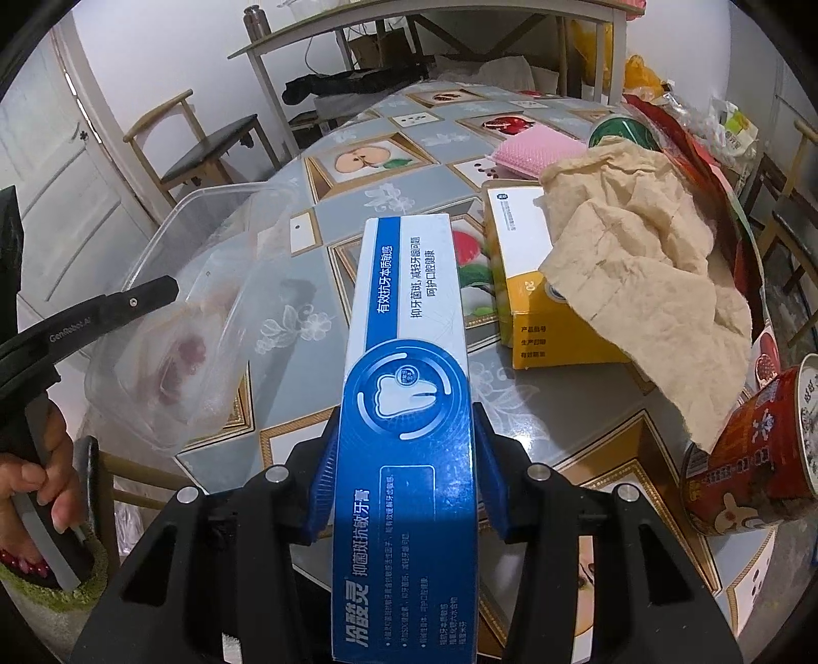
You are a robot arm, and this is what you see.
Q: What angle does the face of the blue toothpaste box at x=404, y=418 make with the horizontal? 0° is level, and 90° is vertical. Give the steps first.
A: Normal (right, down, forward): x=-0.09, y=-0.56, z=-0.82
Up: x=-0.15, y=-0.54, z=-0.83
Result: 4°
